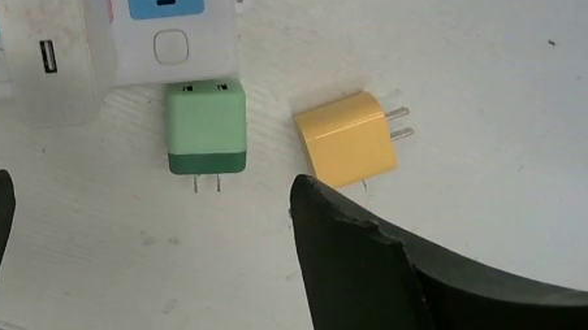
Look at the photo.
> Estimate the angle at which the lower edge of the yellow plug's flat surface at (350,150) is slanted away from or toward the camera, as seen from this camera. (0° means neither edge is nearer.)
Away by 21 degrees
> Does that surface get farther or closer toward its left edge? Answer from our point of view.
Closer
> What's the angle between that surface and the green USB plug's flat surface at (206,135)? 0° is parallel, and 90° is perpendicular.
3 degrees
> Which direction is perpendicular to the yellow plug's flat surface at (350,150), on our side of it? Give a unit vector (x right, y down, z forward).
[0.20, 0.36, -0.91]
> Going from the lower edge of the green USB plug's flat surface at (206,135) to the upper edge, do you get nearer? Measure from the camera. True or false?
True
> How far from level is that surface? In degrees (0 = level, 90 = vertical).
3 degrees
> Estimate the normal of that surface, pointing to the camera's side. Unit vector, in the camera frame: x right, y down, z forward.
[0.18, 0.41, -0.89]
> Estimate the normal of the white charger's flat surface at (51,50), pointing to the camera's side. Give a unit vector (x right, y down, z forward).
[0.19, 0.42, -0.89]
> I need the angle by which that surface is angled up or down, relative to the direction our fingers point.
Up by 30 degrees
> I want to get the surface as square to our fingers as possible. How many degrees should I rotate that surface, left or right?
Turn it right by 1 degree
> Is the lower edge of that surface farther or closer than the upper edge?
Farther
